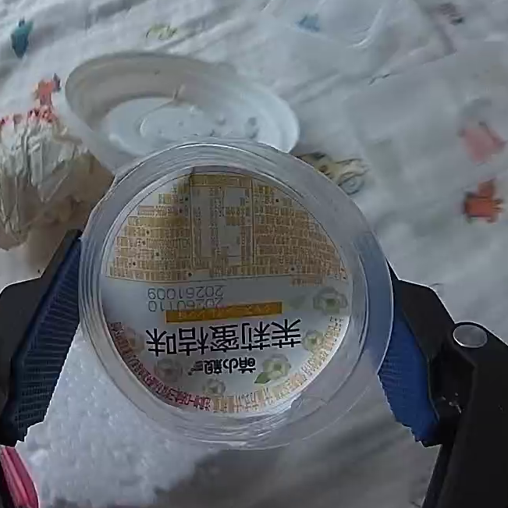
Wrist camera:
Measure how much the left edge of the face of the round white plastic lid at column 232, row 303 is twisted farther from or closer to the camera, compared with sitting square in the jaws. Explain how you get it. Normal (right, down, forward): (-0.04, -0.08, -1.00)
Line between the fingertips: (1.00, -0.01, 0.08)
Result: 6° farther from the camera
